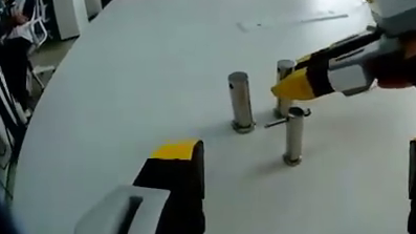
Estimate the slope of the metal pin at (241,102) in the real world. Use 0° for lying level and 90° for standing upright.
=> 89 deg
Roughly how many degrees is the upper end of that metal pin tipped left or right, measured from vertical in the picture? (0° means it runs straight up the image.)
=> left by 7 deg
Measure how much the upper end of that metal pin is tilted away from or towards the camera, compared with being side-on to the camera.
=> towards the camera by 40 deg
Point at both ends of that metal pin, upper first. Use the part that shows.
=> (237,71) and (245,133)
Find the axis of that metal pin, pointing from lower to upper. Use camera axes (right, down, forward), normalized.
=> [-0.17, -0.73, -0.66]
